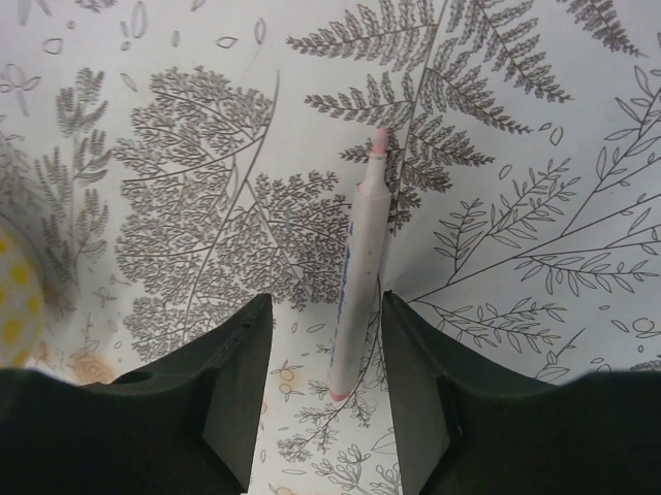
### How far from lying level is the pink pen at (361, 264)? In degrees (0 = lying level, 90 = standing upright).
3 degrees.

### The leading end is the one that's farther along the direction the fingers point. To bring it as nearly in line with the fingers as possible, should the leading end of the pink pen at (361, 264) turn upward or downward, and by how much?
Turn it 70 degrees downward.

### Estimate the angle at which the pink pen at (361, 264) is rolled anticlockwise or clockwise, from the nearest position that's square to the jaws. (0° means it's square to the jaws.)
6 degrees clockwise.

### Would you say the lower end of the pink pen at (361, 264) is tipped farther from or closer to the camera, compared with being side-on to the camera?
Farther from the camera.

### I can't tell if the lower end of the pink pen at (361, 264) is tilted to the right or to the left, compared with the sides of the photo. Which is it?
To the left.

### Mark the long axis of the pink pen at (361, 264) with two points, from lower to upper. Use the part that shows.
(339, 401) and (383, 128)

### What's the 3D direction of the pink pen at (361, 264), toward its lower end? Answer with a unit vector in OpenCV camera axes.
(-0.10, 0.86, 0.49)

